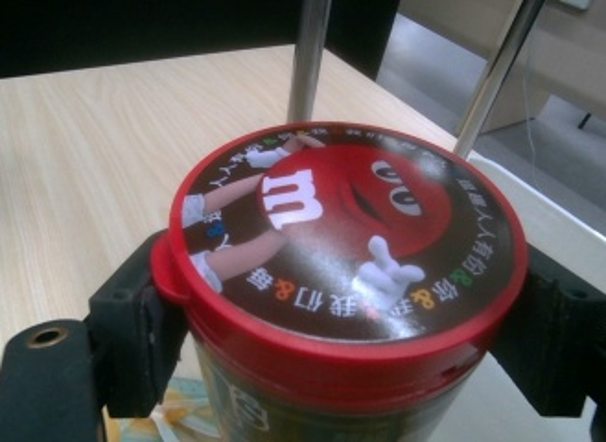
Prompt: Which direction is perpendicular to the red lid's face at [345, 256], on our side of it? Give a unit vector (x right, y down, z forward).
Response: [0.07, -0.71, -0.70]

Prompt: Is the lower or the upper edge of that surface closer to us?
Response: Lower.

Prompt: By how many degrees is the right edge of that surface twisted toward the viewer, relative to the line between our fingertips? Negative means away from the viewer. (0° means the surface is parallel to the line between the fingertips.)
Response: -2

